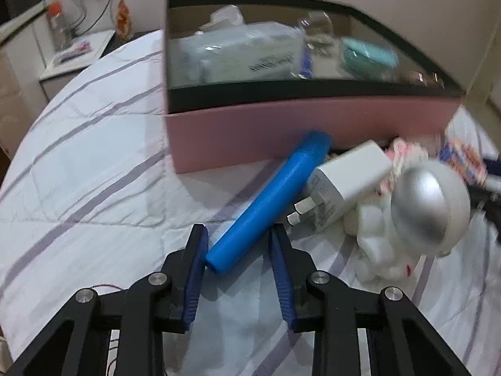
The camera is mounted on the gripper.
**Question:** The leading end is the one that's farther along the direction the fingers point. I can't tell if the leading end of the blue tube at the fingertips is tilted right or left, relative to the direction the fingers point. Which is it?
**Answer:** right

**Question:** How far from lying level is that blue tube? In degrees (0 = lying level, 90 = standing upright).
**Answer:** 6 deg

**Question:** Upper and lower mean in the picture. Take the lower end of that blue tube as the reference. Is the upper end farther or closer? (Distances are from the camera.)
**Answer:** farther

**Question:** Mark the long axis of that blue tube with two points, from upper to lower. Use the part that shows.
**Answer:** (326, 133) and (211, 269)

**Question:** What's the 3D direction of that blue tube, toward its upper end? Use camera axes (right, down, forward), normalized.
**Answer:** x=0.61, y=-0.66, z=0.43

